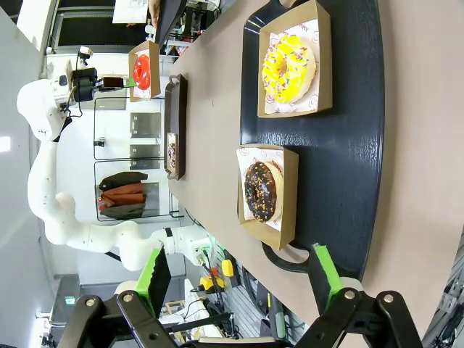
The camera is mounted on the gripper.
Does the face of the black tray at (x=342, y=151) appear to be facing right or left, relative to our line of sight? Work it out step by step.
Normal (right, down, forward): x=-0.90, y=0.04, z=-0.44
Result: Left
